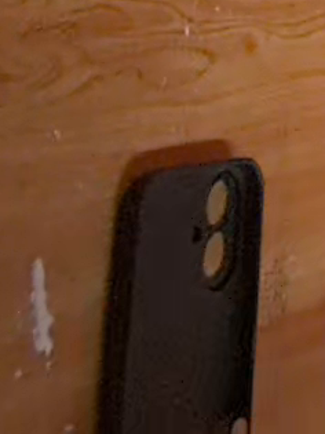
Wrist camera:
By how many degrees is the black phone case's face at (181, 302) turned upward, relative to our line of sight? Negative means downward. 4
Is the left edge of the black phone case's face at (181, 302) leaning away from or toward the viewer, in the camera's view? Toward the viewer.
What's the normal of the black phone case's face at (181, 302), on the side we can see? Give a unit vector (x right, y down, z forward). x=0.81, y=-0.06, z=-0.58
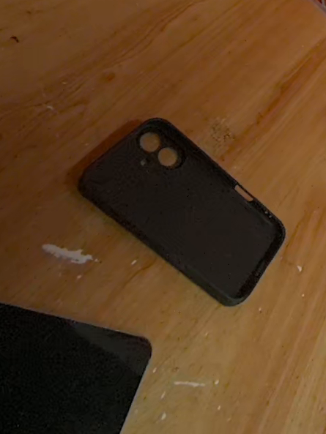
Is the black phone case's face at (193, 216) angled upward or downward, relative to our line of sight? Upward.
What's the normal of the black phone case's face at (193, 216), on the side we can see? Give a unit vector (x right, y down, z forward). x=0.43, y=-0.38, z=-0.82
